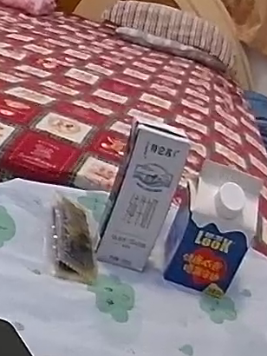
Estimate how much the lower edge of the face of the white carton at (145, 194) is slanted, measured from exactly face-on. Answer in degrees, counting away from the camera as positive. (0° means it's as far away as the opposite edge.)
23
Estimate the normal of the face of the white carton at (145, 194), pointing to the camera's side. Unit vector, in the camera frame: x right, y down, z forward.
(0.10, 0.37, -0.92)
